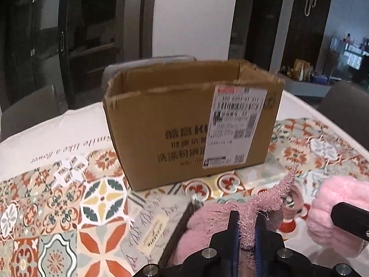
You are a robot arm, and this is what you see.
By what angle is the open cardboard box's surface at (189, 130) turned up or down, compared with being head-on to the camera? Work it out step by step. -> Normal (right, down, forward): [0.20, 0.55, -0.81]
Result: 32 deg down.
